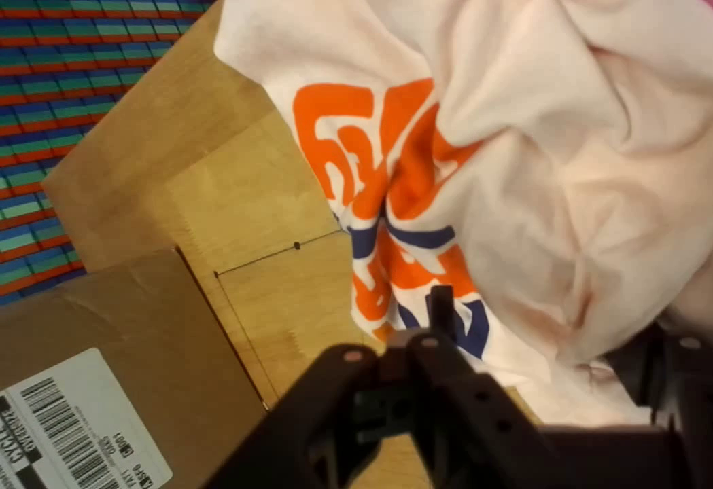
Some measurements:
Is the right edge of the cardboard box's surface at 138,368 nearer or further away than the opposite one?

Further away

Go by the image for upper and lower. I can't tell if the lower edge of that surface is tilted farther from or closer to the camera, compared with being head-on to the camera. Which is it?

Closer

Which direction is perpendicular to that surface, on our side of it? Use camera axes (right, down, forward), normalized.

(0.64, -0.36, -0.68)

